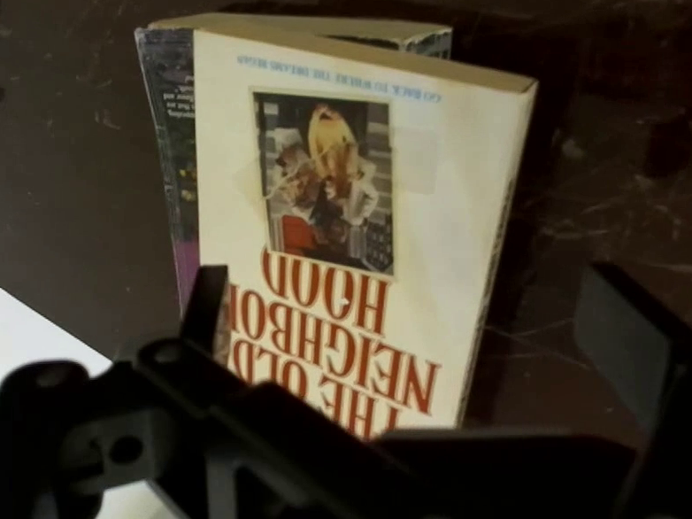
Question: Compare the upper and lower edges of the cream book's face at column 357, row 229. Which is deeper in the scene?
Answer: The lower edge.

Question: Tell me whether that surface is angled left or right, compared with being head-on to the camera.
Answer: Left.

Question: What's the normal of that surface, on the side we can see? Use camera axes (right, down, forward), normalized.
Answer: [-0.45, 0.42, -0.79]

